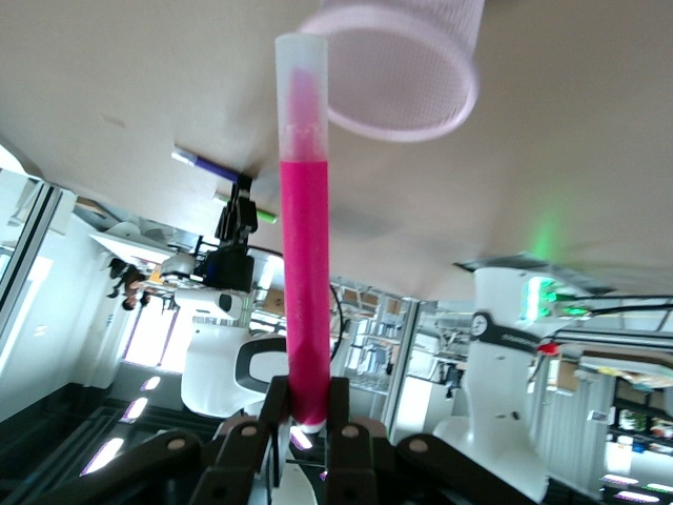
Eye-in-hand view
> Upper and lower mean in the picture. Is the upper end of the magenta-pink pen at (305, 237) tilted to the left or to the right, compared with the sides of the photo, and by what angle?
Left by 1 deg.
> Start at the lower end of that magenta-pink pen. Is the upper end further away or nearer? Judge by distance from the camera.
Nearer.
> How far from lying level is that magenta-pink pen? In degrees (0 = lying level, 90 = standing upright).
61 deg.
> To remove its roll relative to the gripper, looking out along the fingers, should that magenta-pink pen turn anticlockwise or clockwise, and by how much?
0 deg.
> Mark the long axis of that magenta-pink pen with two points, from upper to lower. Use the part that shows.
(300, 34) and (310, 432)
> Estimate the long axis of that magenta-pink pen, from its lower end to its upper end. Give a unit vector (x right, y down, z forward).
x=0.00, y=-0.97, z=-0.24
